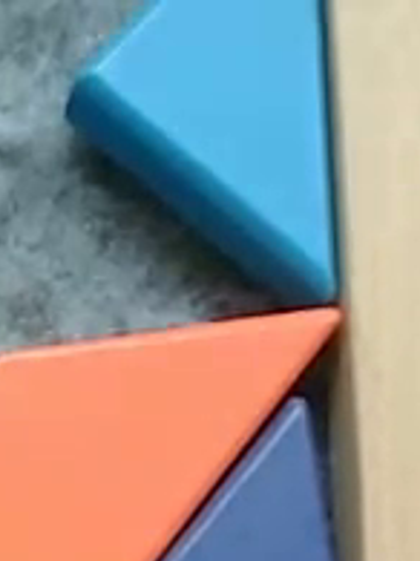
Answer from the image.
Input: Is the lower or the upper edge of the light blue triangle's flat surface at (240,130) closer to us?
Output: lower
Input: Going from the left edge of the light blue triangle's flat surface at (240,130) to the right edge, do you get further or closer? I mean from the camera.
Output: further
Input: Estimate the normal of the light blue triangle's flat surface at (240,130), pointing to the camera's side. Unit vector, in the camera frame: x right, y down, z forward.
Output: [0.23, -0.37, -0.90]
